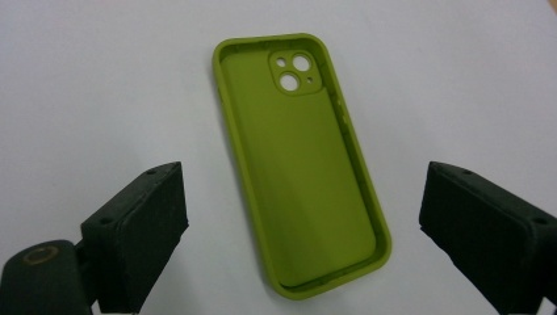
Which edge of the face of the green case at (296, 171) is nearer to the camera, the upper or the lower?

lower

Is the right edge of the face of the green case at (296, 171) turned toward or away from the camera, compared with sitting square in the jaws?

away

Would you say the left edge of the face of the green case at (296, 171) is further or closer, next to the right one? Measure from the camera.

closer

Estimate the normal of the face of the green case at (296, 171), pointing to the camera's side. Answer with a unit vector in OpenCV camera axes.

x=0.23, y=-0.25, z=-0.94

